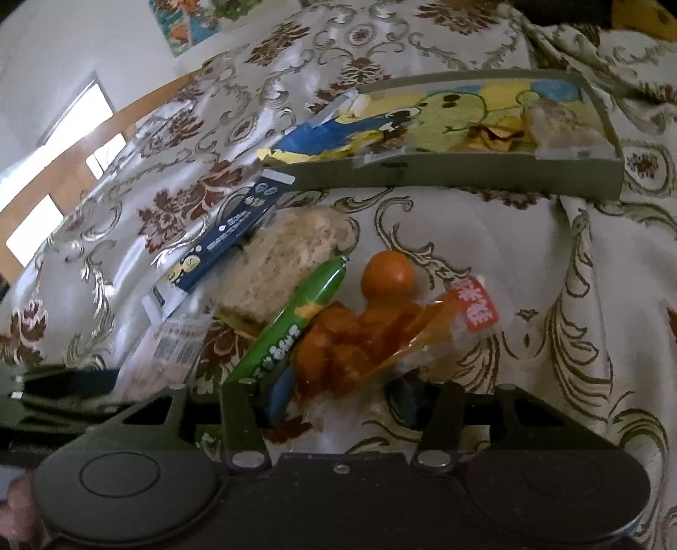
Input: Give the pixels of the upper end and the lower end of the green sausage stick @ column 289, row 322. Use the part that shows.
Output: column 344, row 256 and column 235, row 389
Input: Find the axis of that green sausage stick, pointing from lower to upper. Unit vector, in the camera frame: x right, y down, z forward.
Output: [0.59, -0.72, 0.37]
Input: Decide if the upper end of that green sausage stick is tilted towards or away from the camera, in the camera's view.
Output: away from the camera
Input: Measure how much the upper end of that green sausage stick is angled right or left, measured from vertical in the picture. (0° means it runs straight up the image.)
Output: 39° right
